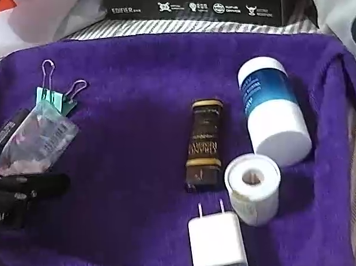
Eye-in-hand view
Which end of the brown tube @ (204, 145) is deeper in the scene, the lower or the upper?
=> the upper end
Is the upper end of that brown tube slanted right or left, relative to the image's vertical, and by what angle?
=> right by 5°
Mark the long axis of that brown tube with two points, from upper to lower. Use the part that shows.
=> (208, 98) and (201, 191)
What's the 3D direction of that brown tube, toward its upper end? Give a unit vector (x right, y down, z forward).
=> [0.11, -0.75, 0.66]
